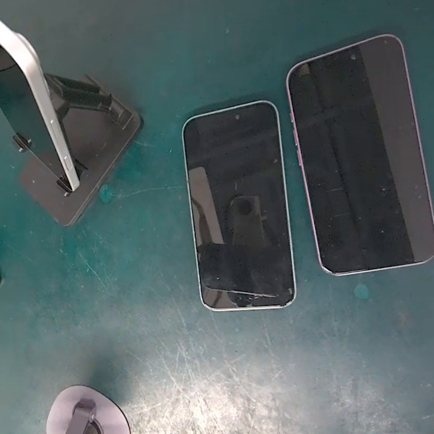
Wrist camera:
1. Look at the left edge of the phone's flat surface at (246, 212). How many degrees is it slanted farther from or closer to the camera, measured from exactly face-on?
1 degree farther from the camera
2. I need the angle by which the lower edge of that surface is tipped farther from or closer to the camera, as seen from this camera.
0 degrees
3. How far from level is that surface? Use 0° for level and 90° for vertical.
2 degrees
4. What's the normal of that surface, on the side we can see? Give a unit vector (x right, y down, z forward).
(-0.08, 0.00, -1.00)
